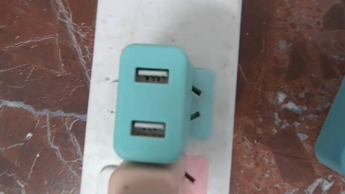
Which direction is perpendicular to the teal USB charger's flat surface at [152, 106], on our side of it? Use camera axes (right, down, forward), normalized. [-0.09, 0.01, -1.00]
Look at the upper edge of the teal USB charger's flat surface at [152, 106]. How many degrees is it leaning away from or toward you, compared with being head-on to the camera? 2° toward.
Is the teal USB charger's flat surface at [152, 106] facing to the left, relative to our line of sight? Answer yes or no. Yes.
